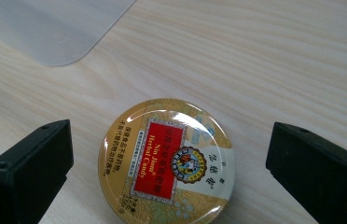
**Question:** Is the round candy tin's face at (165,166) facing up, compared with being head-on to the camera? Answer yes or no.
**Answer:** yes

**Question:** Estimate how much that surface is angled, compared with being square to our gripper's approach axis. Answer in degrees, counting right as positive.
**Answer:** -4

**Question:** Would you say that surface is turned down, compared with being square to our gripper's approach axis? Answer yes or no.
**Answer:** no

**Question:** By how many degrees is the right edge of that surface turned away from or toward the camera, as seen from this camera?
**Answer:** 2 degrees away from the camera

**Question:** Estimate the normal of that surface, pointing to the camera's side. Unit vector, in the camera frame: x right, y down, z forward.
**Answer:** [0.06, -0.39, -0.92]

